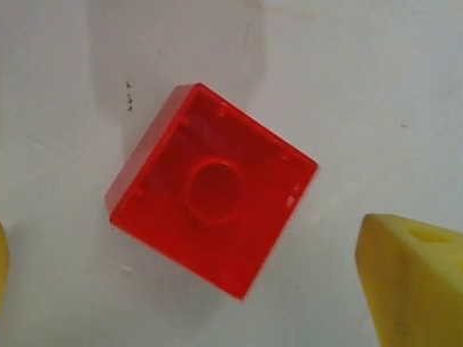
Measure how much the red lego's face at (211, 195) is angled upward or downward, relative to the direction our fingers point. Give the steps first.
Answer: Normal (right, down, forward): x=0.29, y=0.11, z=-0.95
Fingers: x=-0.10, y=-0.62, z=0.78
Result: Up by 32 degrees
